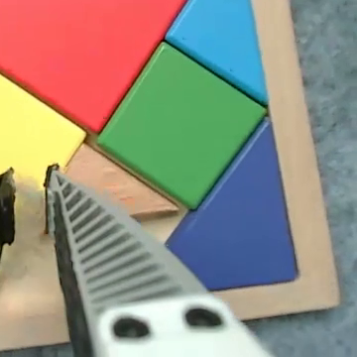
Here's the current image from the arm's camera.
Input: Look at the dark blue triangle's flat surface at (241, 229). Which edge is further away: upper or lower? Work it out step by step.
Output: Normal (right, down, forward): (0.18, 0.23, -0.96)
Result: The lower edge
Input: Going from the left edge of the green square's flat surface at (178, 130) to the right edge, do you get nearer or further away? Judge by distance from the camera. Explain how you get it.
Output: Normal (right, down, forward): (0.17, 0.21, -0.96)
Result: Further away
